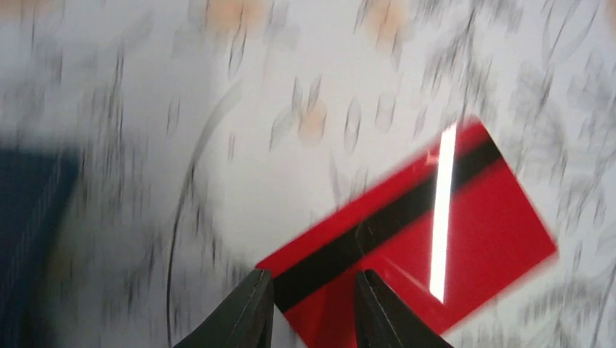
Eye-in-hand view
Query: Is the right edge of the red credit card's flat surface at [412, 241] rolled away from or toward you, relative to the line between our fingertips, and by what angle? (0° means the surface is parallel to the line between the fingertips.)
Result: Away by 4 deg
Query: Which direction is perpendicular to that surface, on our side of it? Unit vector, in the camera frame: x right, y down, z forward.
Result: [0.05, 0.04, -1.00]
